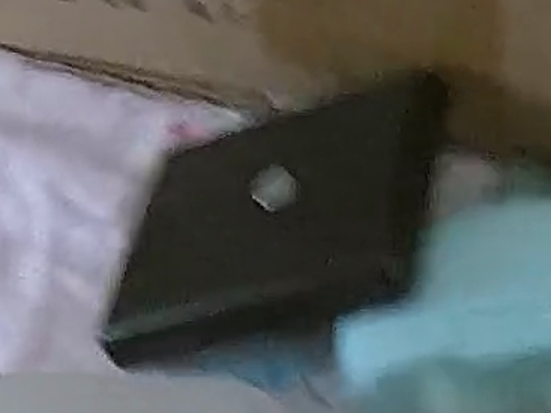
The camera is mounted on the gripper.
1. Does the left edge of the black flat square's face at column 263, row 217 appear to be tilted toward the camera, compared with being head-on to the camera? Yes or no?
no
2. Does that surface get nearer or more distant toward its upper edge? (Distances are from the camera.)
more distant
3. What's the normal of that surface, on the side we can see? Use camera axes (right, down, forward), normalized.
(-0.52, -0.62, -0.59)
